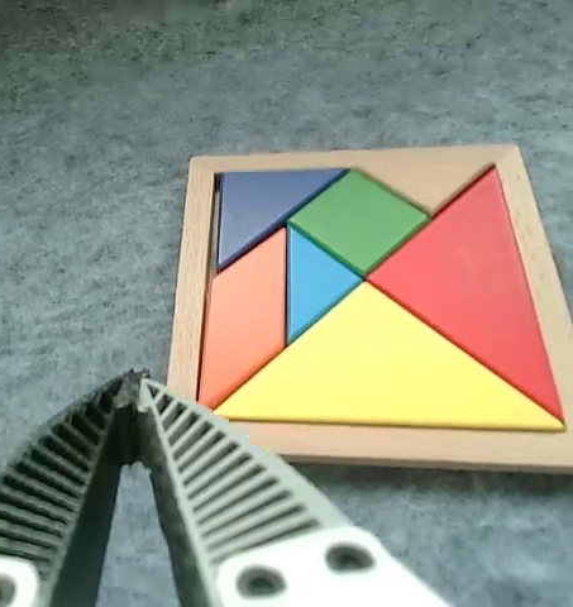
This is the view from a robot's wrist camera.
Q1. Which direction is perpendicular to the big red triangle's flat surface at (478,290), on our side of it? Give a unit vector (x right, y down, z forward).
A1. [0.04, -0.53, -0.85]

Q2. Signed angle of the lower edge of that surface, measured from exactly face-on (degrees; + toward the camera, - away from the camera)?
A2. 35

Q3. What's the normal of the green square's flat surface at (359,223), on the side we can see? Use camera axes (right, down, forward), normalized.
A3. [0.00, -0.56, -0.83]

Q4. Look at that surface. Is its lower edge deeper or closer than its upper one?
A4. Closer.

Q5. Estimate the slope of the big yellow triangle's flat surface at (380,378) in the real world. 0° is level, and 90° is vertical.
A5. 1 deg.

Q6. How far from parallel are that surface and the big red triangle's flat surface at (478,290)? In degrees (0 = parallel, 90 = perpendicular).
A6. 2 deg.

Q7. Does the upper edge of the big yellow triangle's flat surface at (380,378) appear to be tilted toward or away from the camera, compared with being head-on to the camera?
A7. Away.

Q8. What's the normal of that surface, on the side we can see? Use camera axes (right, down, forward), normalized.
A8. [0.01, -0.53, -0.85]

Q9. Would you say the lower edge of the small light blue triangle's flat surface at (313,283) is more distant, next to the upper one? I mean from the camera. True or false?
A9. False.

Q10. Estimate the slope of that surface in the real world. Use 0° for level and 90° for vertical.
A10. 2 deg.

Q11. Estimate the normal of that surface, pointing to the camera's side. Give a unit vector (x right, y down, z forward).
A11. [-0.01, -0.53, -0.85]

